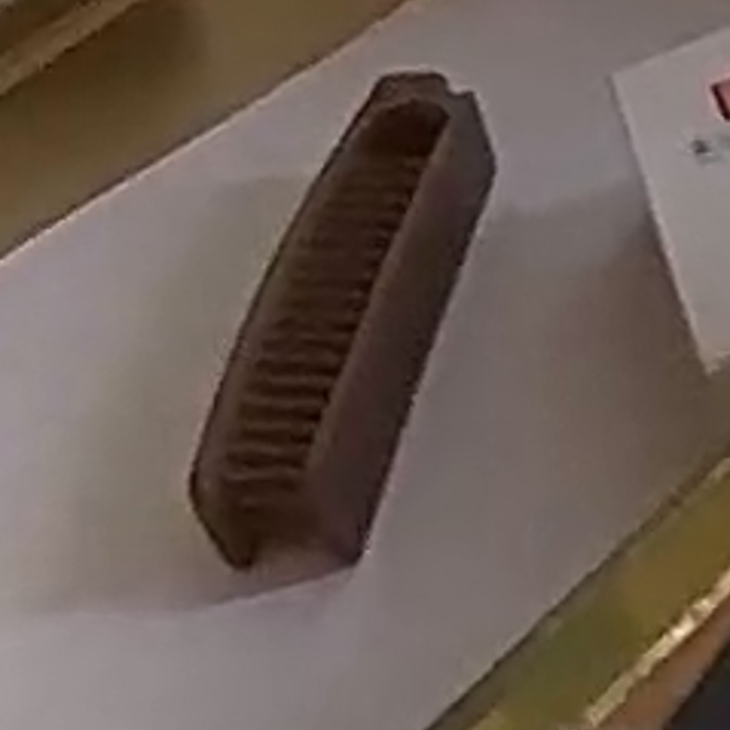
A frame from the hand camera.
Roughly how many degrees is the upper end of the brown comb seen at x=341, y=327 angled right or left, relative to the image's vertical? 21 deg right.
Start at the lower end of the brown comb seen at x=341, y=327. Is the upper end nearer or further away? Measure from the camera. Further away.
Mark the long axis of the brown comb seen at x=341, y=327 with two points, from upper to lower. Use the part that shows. x=448, y=79 and x=250, y=581
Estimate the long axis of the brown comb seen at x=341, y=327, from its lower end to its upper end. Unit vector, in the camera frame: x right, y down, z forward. [0.29, -0.66, 0.69]
